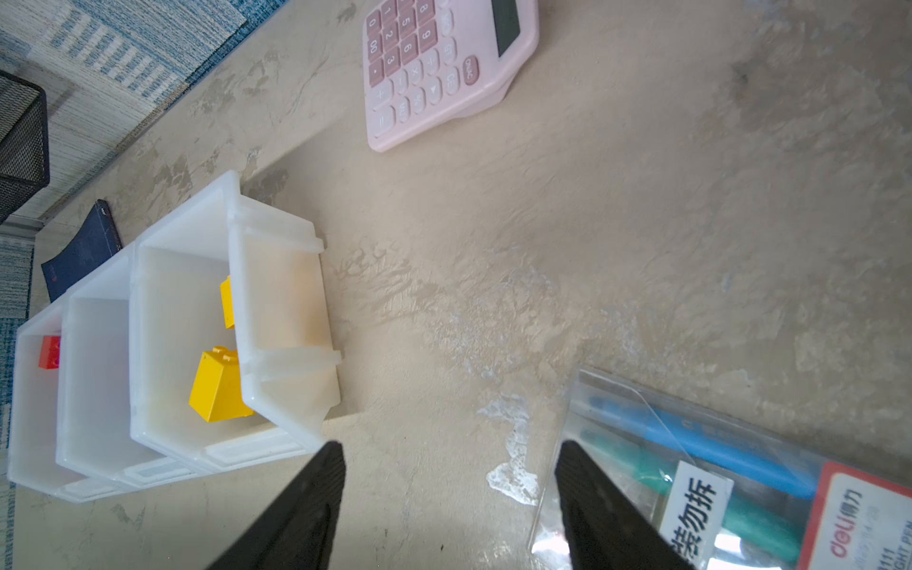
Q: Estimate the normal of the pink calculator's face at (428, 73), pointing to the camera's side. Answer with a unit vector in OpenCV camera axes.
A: (-0.51, -0.08, -0.86)
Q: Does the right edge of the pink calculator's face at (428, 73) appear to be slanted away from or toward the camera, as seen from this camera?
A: Toward.
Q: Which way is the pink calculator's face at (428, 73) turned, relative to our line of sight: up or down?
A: Up.
